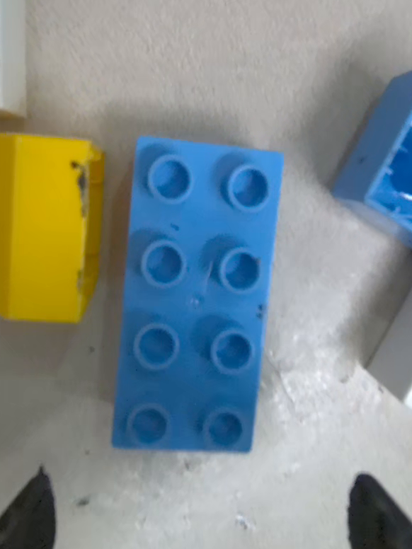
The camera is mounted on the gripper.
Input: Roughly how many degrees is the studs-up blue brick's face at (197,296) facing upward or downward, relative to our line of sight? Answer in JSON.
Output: {"direction": "down", "degrees": 13}
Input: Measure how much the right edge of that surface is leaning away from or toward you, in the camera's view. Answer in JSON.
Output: {"direction": "away", "degrees": 5}
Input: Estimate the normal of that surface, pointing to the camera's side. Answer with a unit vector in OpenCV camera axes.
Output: x=0.11, y=0.19, z=-0.98
